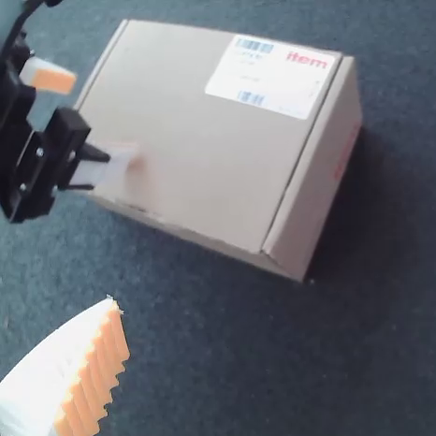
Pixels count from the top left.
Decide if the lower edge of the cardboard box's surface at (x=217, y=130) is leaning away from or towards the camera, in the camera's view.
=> towards the camera
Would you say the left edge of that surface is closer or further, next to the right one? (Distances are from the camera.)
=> further
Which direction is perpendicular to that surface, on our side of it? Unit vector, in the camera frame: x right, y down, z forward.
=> (-0.34, -0.27, -0.90)
